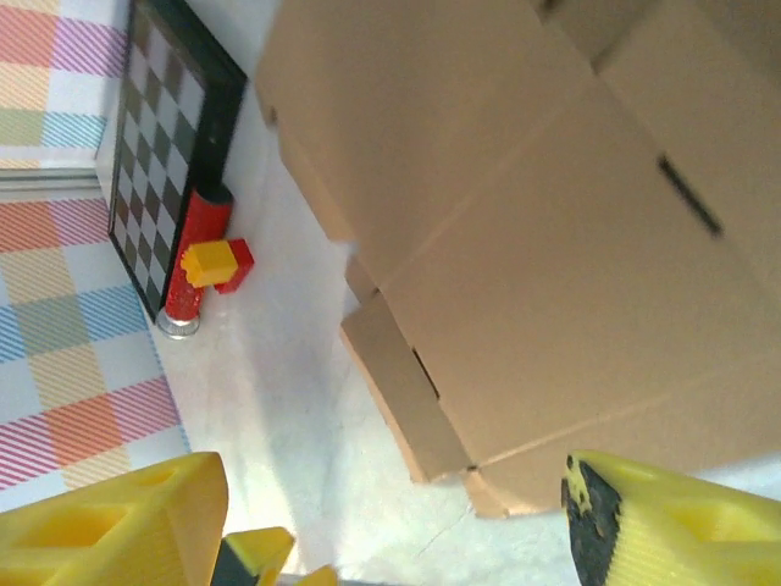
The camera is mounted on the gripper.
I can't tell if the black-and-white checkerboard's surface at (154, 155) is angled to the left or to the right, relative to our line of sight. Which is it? to the left
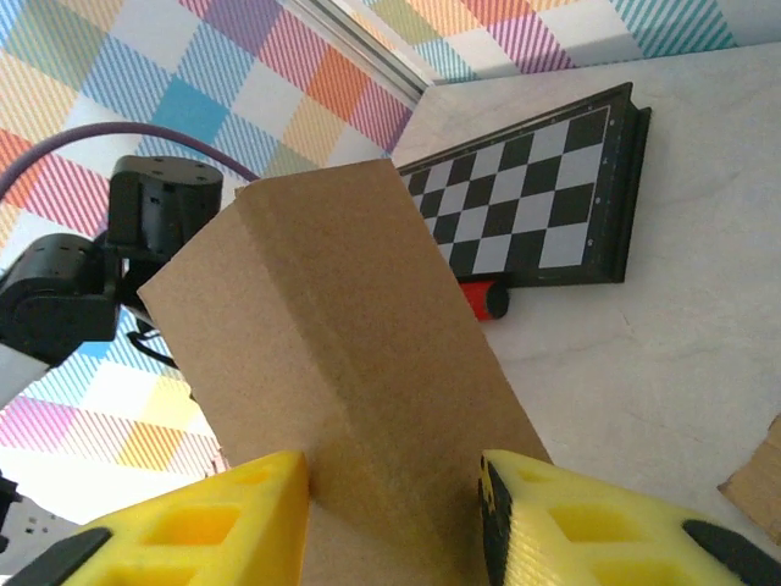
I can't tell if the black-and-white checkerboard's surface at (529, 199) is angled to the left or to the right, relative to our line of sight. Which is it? to the left
